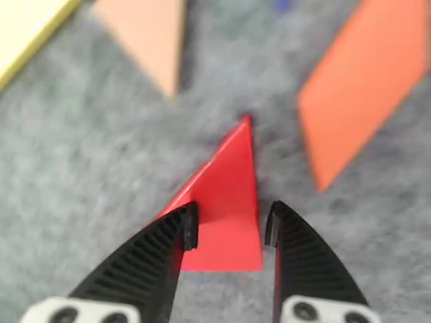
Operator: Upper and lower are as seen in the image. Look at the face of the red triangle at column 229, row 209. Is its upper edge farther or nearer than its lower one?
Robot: Nearer.
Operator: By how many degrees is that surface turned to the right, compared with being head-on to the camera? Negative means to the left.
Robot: -5
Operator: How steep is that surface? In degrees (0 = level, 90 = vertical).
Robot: 0°.
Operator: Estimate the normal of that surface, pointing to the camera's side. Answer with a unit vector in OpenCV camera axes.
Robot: [-0.10, 0.52, -0.85]
